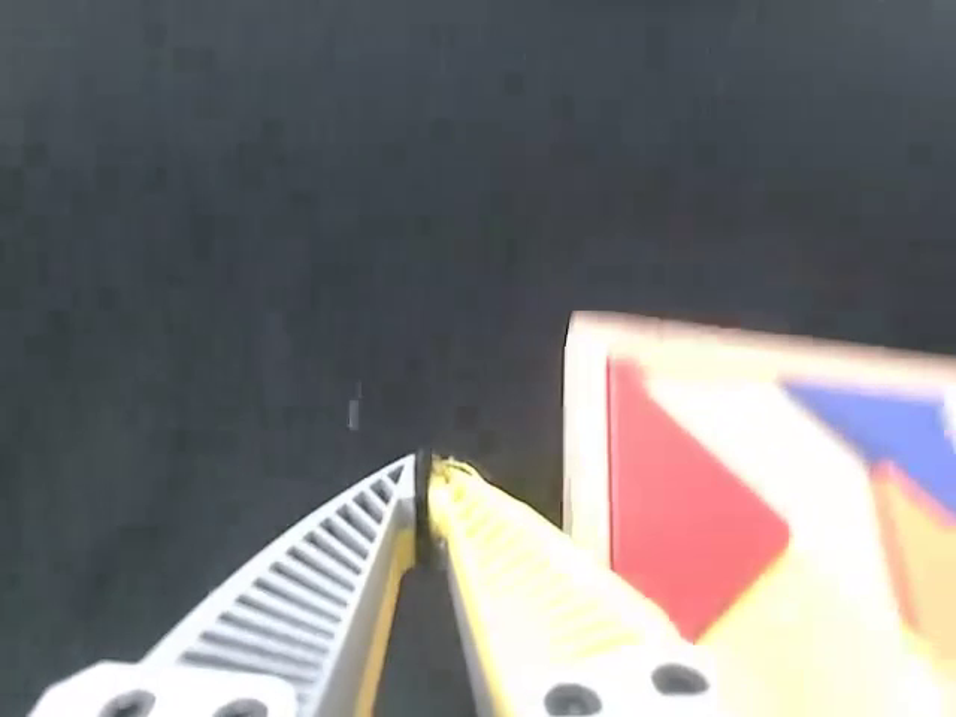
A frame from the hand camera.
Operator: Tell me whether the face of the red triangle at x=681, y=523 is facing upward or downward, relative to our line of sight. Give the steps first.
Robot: Normal (right, down, forward): [0.10, -0.50, -0.86]
Result: upward
